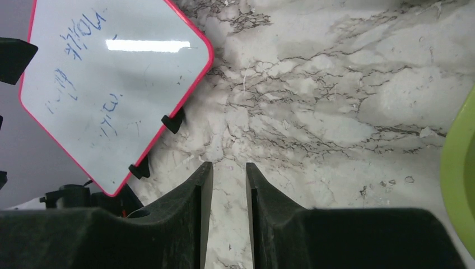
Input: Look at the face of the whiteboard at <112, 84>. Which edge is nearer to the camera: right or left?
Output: right
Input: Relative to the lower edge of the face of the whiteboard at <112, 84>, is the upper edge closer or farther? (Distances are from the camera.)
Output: closer
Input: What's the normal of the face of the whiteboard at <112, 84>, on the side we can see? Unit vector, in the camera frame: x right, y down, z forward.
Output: (-0.39, 0.37, -0.84)
